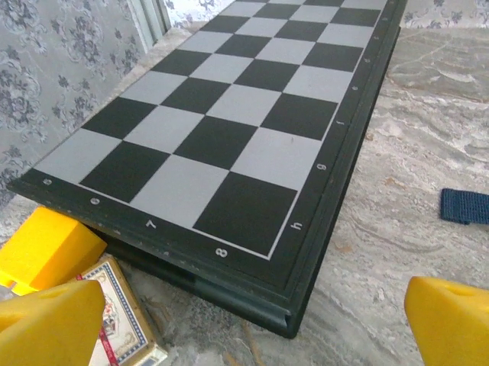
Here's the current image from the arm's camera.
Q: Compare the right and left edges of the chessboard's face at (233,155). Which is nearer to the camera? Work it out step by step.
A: Normal (right, down, forward): (-0.11, -0.65, -0.76)
Result: right
